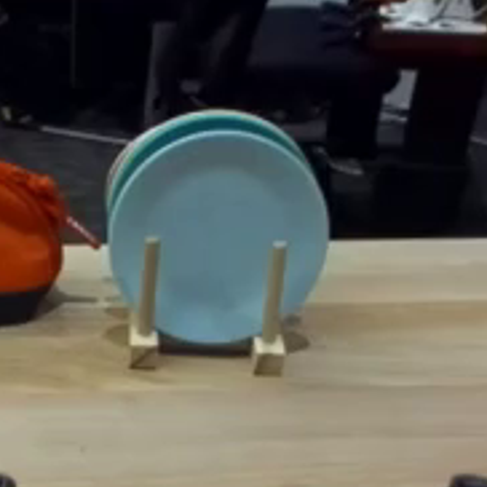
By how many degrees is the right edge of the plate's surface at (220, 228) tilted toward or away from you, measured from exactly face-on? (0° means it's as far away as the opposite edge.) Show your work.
Normal (right, down, forward): (0.12, 0.27, -0.96)
Result: 6 degrees away.
